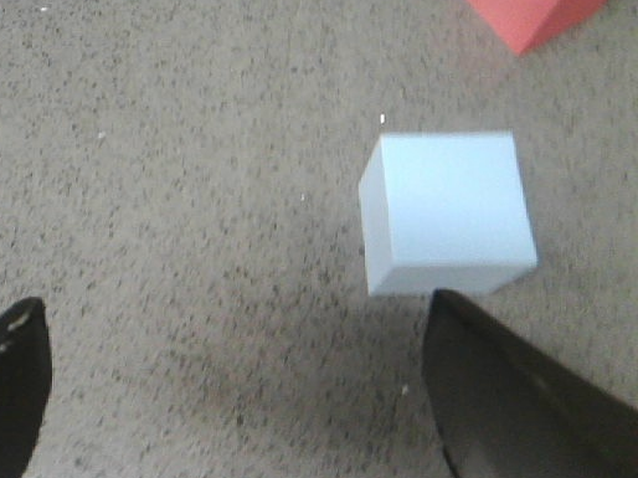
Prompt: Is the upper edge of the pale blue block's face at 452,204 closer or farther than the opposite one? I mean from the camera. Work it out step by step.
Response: Normal (right, down, forward): [0.11, -0.28, -0.95]
Result: Farther.

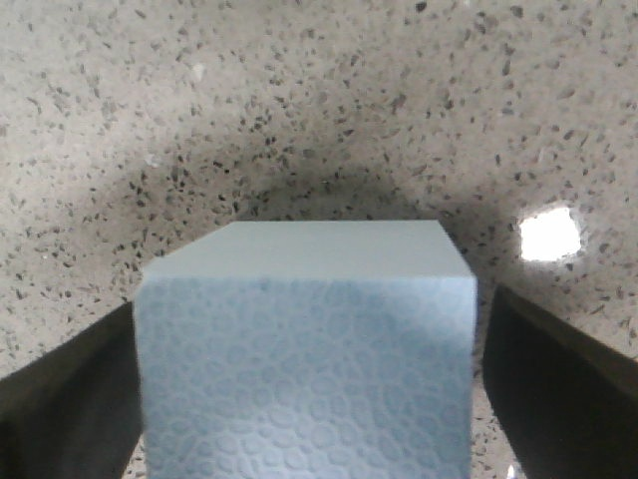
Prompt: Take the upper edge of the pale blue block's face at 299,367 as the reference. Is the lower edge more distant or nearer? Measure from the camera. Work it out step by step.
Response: Normal (right, down, forward): [-0.13, 0.18, -0.98]
Result: More distant.

